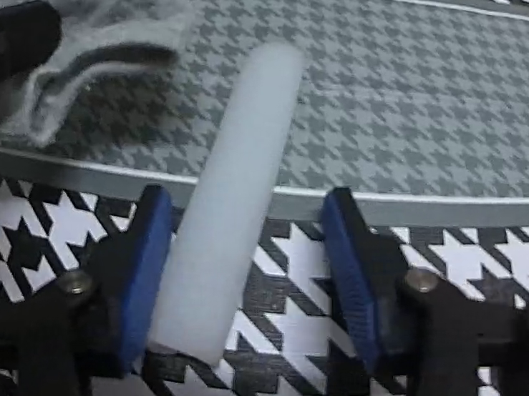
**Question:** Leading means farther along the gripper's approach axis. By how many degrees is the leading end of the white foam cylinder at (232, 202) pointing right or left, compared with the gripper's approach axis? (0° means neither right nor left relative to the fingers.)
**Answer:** 19 degrees right

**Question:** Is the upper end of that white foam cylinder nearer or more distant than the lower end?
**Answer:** more distant

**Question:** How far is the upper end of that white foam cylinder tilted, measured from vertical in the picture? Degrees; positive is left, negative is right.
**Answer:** -18

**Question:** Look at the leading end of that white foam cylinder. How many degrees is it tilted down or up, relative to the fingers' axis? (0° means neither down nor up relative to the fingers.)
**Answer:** 37 degrees up

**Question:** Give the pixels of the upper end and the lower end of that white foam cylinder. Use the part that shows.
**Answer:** (281, 42) and (181, 359)

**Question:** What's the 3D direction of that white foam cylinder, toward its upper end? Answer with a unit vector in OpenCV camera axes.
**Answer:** [0.24, -0.88, 0.40]

